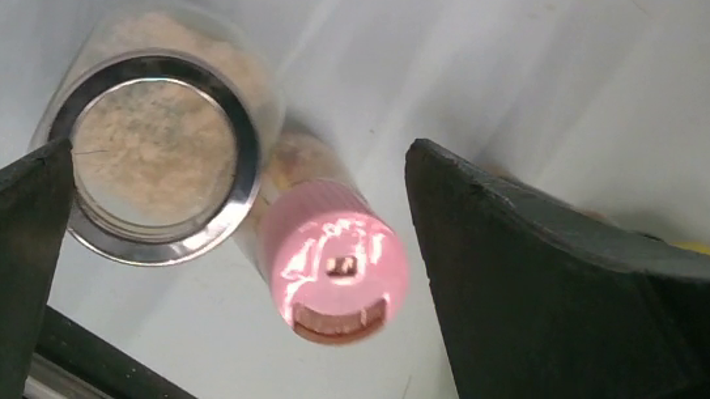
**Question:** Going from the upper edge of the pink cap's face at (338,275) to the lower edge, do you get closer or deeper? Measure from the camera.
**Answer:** Deeper

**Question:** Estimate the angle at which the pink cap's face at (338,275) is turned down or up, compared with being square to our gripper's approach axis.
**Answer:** 42° up

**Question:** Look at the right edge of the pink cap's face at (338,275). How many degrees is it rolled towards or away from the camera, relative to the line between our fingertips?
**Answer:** 8° away

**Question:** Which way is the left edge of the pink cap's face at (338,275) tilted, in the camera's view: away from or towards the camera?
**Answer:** Towards

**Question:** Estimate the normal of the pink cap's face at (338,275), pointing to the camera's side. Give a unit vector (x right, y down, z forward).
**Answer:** (0.32, 0.32, -0.89)

